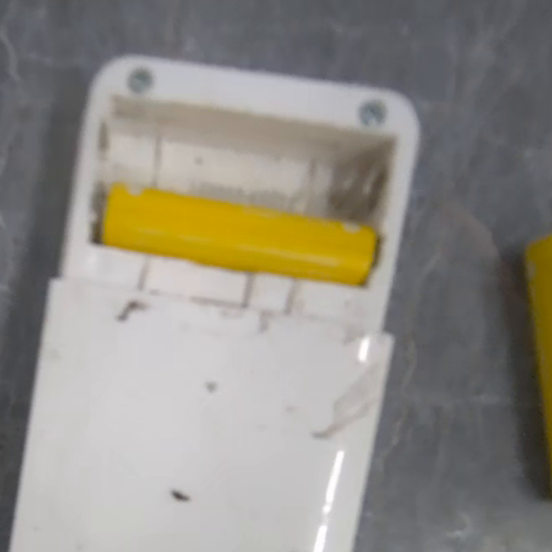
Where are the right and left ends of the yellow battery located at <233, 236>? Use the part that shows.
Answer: <373, 261> and <103, 212>
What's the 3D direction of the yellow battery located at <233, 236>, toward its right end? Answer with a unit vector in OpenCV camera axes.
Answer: [0.97, 0.22, 0.12]
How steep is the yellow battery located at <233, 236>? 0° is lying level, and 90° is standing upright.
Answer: 3°
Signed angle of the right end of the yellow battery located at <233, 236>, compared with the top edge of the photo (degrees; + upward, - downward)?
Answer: -10
